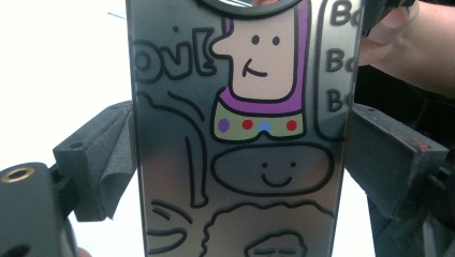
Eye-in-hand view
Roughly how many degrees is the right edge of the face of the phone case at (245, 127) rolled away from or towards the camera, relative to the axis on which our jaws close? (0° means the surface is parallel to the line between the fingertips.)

away from the camera by 3°

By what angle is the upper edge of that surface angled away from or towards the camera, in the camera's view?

towards the camera by 12°

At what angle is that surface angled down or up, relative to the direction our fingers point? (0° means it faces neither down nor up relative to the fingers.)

up by 5°

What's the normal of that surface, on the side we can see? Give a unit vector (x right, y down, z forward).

[0.05, 0.21, -0.98]

